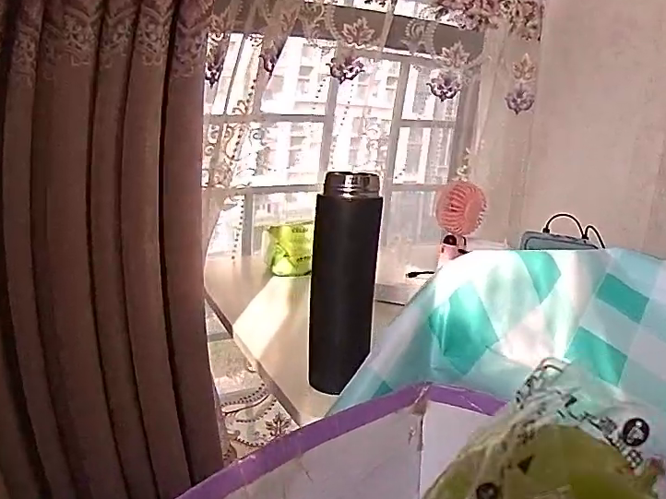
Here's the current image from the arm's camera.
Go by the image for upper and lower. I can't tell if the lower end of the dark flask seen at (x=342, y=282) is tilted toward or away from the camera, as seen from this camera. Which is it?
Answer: away from the camera
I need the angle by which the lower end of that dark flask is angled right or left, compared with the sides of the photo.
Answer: left by 3°
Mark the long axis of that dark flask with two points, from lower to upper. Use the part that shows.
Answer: (x=339, y=395) and (x=351, y=171)
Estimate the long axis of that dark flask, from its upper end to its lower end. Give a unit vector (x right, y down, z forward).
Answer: [-0.04, 0.99, 0.16]
